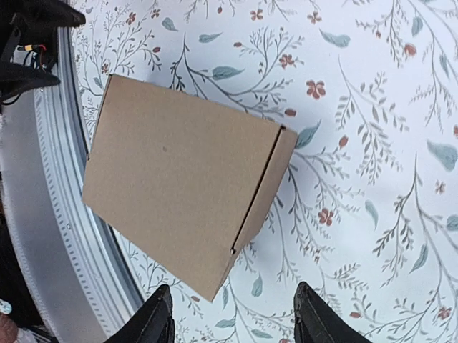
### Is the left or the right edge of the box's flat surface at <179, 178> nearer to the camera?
Right.

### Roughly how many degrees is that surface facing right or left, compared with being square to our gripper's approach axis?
Left by 25°.

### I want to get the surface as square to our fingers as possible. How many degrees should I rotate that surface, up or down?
Turn it down by 23°.

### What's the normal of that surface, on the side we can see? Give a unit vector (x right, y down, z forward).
(-0.40, 0.05, -0.91)

